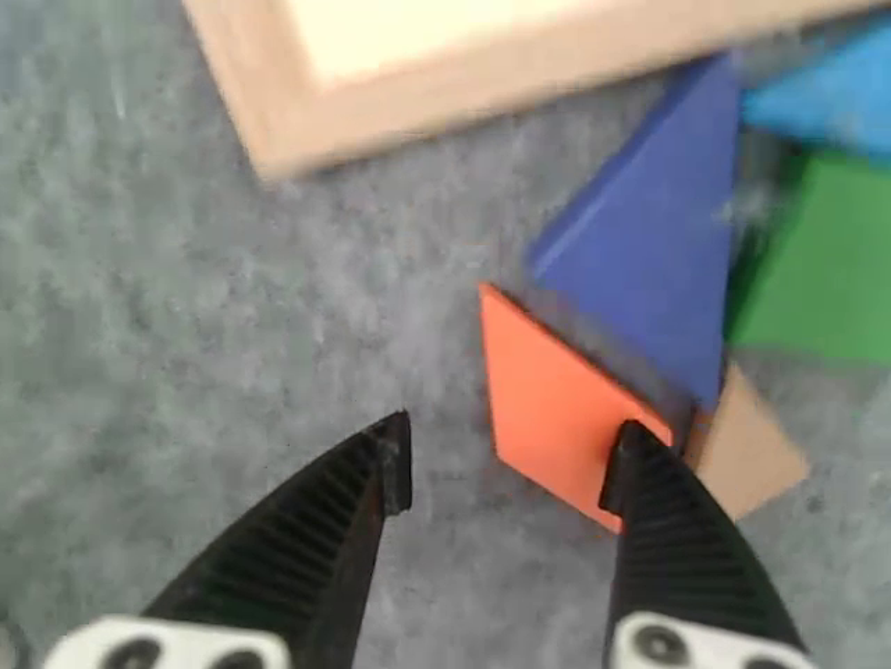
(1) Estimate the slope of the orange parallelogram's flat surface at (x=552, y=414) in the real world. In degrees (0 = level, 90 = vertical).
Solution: 1°.
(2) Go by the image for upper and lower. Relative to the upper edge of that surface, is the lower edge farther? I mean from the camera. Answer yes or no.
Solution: Yes.
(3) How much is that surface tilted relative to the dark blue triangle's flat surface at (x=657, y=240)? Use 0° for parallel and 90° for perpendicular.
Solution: 2°.
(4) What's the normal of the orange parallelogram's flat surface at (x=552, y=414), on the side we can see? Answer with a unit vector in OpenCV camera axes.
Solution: (0.05, 0.42, -0.90)
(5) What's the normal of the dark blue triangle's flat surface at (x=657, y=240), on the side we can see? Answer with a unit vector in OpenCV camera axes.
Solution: (0.08, 0.45, -0.89)
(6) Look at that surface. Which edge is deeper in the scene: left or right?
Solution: The right edge.
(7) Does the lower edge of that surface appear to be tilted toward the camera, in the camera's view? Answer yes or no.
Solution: No.
